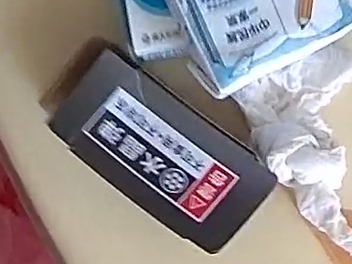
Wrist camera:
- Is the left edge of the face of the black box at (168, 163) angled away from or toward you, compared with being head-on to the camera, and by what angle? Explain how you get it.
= Normal (right, down, forward): (-0.08, 0.05, -1.00)
Result: Away by 5°.
